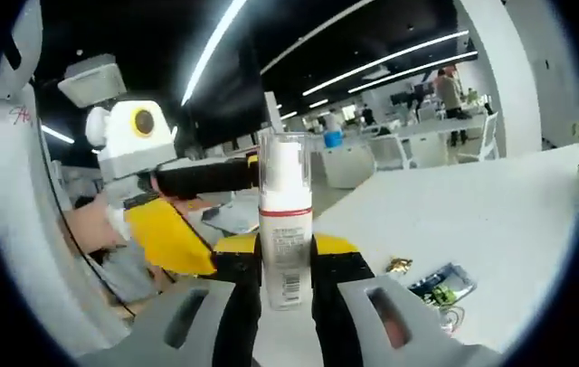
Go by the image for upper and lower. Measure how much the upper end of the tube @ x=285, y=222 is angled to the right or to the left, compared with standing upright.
right by 14 degrees

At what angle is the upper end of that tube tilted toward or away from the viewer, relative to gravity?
0 degrees

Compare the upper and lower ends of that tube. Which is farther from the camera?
lower

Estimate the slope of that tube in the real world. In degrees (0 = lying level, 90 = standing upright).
76 degrees

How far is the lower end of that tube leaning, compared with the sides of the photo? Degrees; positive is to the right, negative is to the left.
2

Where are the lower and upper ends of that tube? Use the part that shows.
x=288, y=309 and x=283, y=134

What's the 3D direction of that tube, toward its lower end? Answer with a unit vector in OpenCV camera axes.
x=0.02, y=0.98, z=0.20

